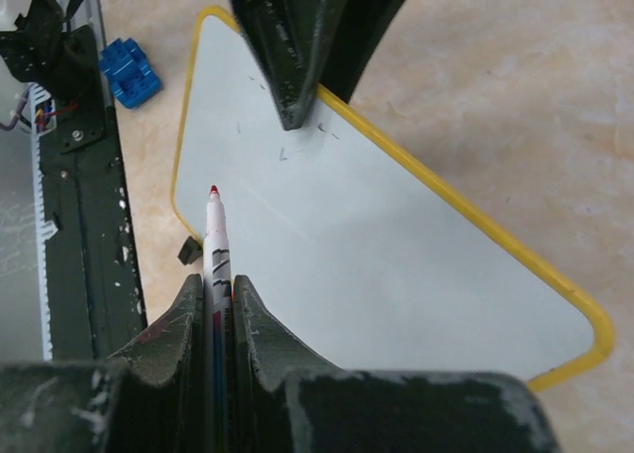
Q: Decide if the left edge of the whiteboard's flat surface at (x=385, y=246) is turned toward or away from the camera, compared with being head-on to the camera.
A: away from the camera
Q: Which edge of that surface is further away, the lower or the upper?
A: the lower edge
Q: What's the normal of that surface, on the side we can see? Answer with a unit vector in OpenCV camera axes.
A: [-0.65, 0.31, -0.70]
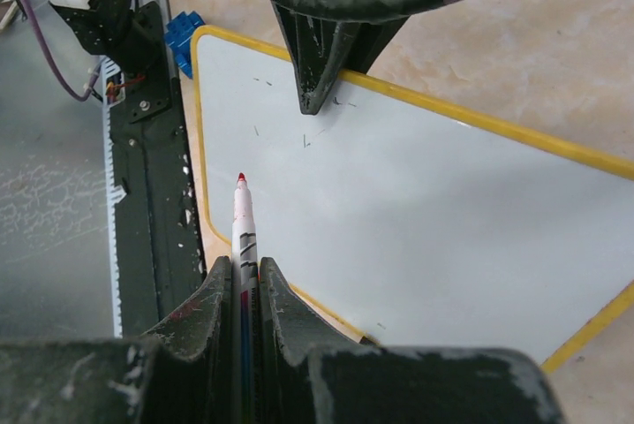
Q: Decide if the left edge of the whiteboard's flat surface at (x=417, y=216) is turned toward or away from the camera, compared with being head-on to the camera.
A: away from the camera
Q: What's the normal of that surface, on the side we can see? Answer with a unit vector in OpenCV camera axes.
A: [-0.58, 0.48, -0.66]
